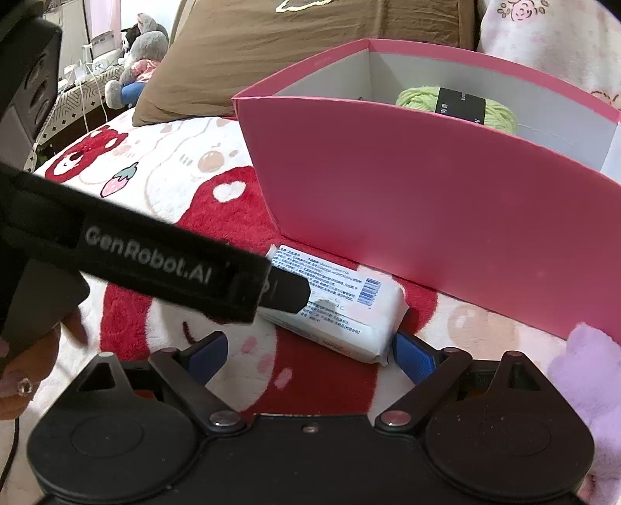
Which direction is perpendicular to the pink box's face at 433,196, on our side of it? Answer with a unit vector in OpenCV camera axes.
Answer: [-0.50, 0.71, -0.50]
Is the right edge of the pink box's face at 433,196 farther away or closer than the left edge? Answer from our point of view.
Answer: closer
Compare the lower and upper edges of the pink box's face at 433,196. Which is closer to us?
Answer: the upper edge
